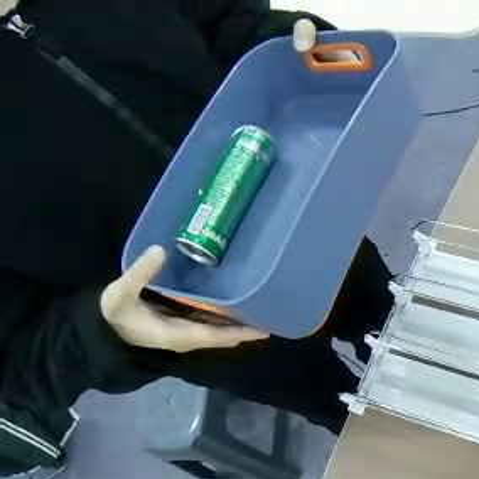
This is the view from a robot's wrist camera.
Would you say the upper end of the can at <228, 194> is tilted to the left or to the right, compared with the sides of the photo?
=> To the right
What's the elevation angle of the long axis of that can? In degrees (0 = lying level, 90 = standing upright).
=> 0°
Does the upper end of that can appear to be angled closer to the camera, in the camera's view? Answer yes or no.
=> No
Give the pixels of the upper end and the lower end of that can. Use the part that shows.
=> <263, 129> and <195, 261>
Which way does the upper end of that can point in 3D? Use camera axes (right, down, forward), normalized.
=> [0.40, -0.87, 0.29]
